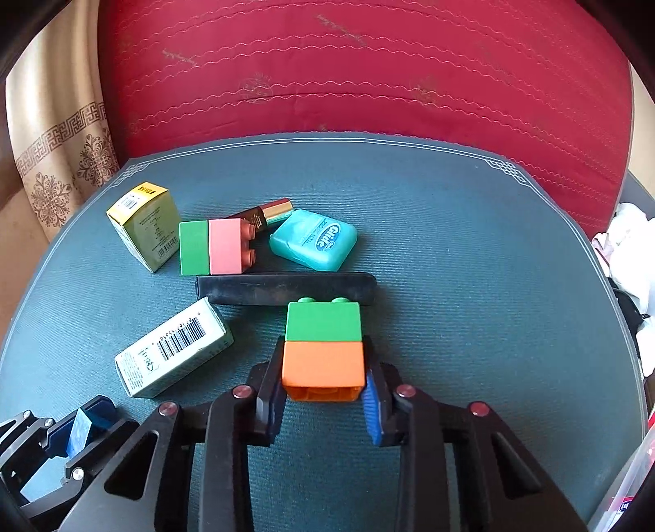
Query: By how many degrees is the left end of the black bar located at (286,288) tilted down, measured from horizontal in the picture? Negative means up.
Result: 3
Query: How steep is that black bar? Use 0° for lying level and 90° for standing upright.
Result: 3 degrees
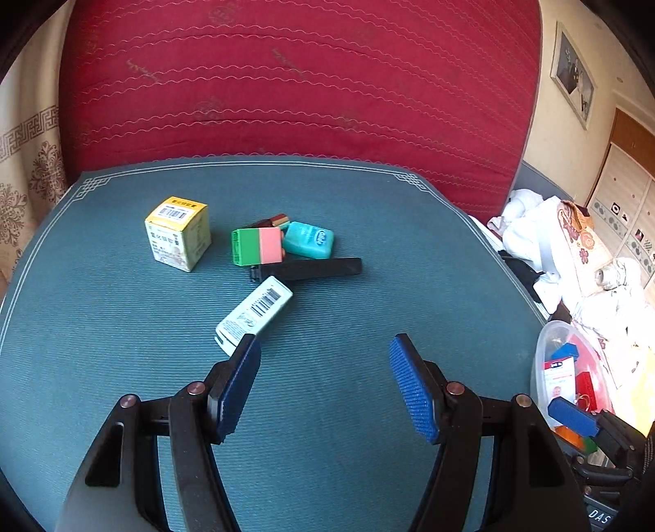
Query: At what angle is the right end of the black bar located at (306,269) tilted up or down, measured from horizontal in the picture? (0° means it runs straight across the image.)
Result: up by 4 degrees
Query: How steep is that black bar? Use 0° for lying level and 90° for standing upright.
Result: 1 degree
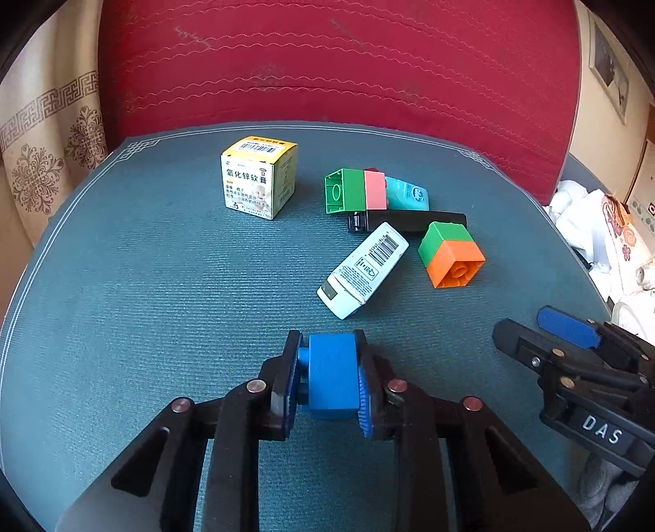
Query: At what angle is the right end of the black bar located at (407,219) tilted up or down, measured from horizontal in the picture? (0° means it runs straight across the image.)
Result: up by 2 degrees
